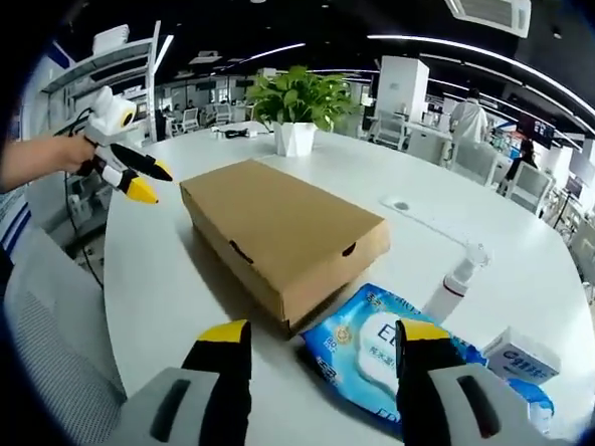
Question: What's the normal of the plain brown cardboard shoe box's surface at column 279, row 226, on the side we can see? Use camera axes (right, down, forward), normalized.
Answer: (-0.02, -0.81, -0.58)

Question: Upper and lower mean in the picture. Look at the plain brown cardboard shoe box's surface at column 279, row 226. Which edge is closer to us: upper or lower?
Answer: lower

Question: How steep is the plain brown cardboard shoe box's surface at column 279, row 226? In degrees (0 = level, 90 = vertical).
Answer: 2 degrees

